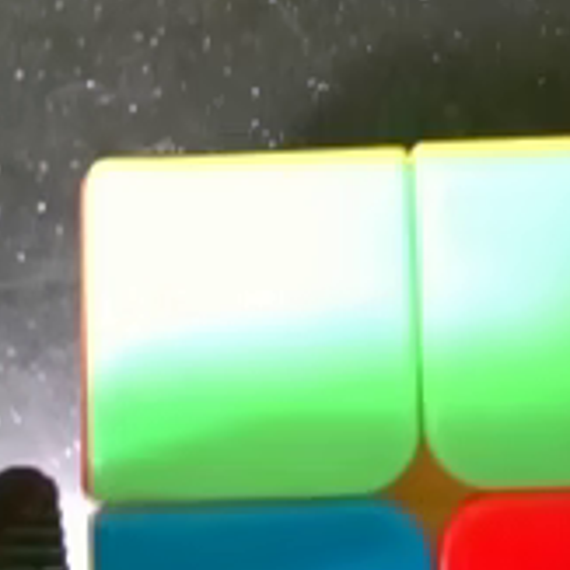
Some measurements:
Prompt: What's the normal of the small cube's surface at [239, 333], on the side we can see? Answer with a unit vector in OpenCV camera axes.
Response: (-0.15, -0.03, -0.99)

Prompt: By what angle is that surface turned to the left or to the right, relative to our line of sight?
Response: 11° left.

